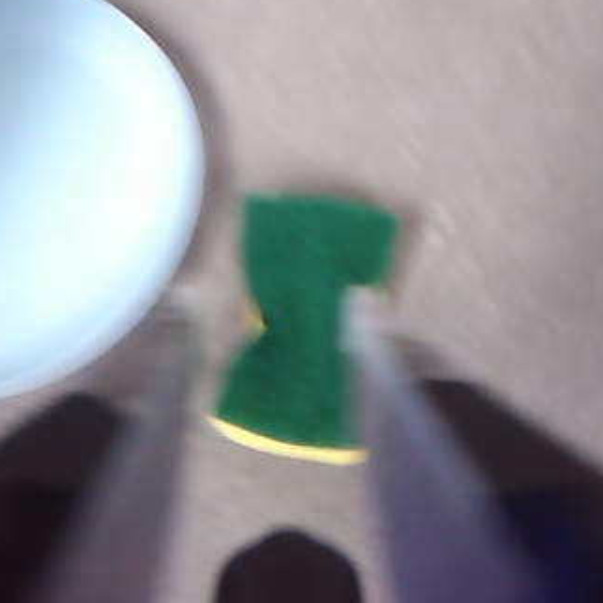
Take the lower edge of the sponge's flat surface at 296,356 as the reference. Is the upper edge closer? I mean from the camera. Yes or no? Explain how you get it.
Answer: Normal (right, down, forward): x=-0.11, y=-0.20, z=-0.97
Result: no
